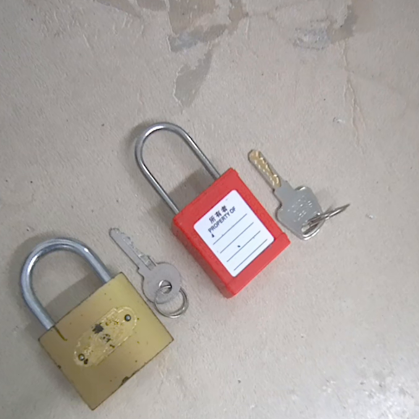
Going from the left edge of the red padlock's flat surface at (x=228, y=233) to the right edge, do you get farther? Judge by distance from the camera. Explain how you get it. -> Normal (right, down, forward): x=0.12, y=-0.28, z=-0.95
Result: Yes.
